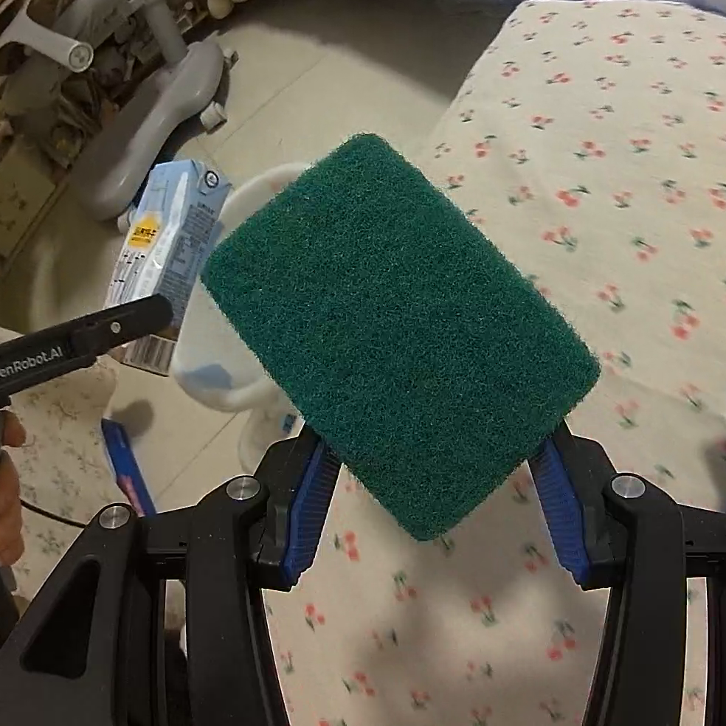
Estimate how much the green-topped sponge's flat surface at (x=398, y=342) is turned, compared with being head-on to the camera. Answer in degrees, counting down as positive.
-3
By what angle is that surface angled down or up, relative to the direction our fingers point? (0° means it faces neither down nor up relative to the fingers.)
up by 25°
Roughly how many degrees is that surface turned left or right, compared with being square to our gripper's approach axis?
right by 3°
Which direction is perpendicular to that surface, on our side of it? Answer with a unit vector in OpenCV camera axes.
(-0.11, 0.00, -0.99)
